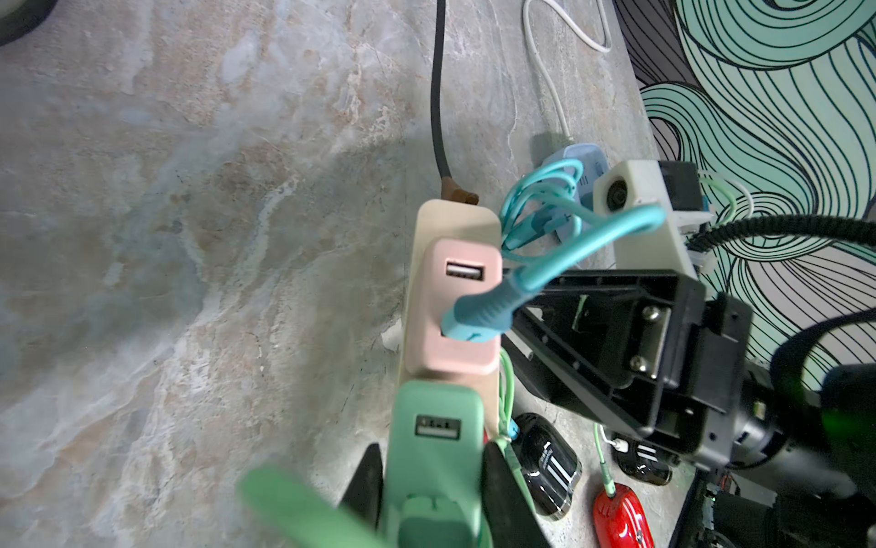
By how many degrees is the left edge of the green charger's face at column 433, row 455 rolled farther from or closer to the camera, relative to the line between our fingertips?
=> 6 degrees closer
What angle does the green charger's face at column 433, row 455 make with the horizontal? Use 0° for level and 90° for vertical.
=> 26 degrees
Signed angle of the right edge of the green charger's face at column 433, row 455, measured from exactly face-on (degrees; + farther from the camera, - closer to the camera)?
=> 7
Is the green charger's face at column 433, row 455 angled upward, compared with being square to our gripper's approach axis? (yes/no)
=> Yes
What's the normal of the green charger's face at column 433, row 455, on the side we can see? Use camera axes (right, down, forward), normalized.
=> [0.13, -0.23, -0.97]
